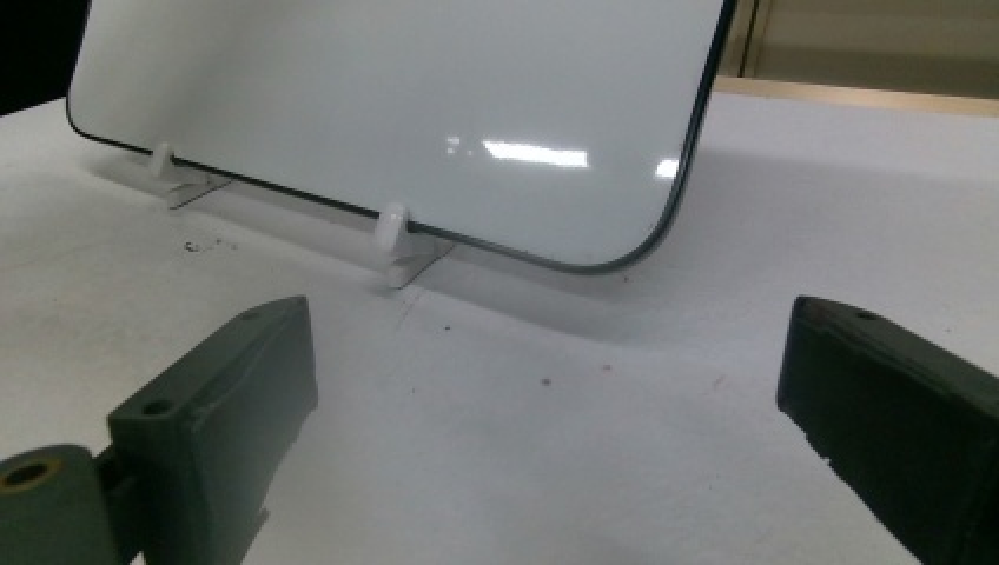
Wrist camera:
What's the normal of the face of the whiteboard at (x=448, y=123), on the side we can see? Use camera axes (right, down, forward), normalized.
(-0.42, -0.06, -0.91)
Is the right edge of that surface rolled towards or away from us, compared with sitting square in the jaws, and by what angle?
25° towards
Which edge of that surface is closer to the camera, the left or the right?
Right
